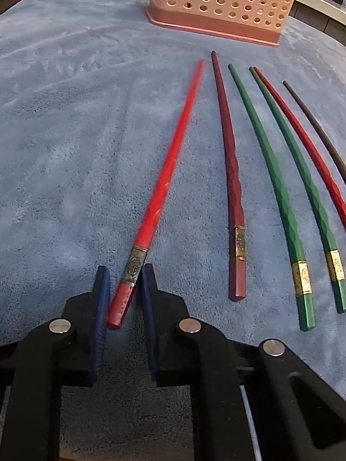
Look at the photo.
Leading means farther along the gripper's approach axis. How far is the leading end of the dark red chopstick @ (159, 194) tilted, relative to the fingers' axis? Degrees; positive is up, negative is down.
42
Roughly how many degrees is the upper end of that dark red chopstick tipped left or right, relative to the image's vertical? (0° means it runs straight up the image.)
Right by 19°
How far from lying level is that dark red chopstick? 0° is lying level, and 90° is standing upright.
0°
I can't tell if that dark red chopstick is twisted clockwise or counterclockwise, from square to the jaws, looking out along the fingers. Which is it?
Clockwise
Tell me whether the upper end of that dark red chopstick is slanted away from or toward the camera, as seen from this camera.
Away
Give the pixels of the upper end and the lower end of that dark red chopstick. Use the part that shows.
(202, 59) and (110, 328)
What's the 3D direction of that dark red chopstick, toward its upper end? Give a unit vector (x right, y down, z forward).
x=0.25, y=-0.84, z=0.47
